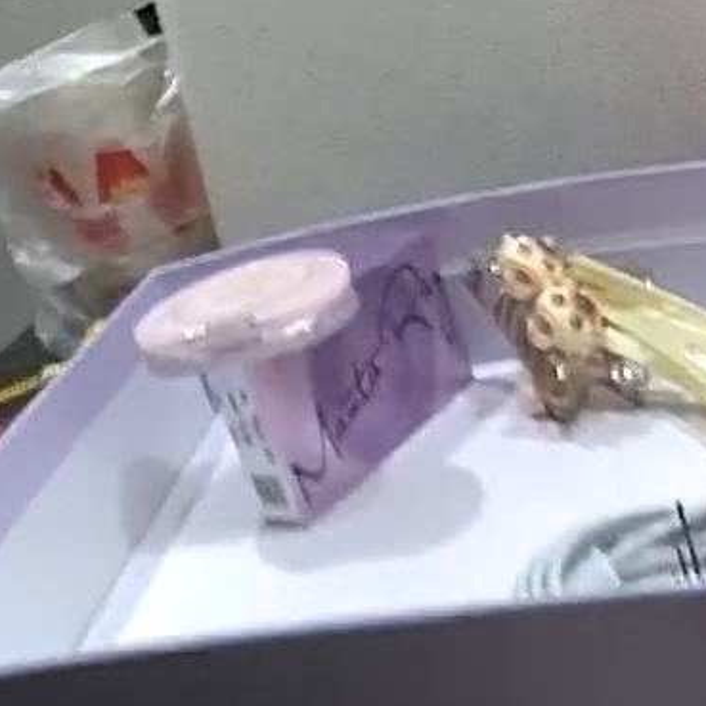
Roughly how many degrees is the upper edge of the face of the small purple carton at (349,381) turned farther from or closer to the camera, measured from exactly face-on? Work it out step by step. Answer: Normal (right, down, forward): (0.79, -0.02, -0.62)
Result: 0 degrees
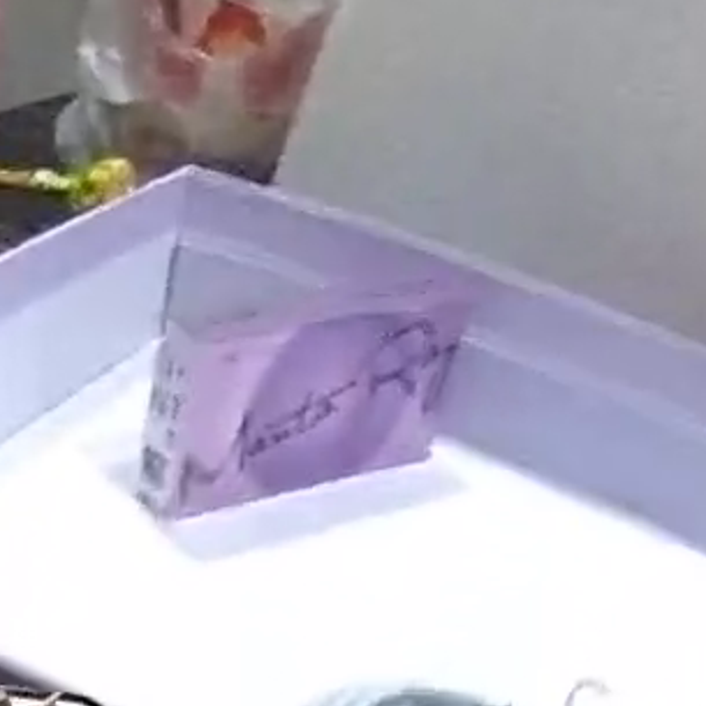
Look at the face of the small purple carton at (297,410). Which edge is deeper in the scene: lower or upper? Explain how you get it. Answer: Normal (right, down, forward): (0.62, 0.46, -0.64)
Result: The lower edge
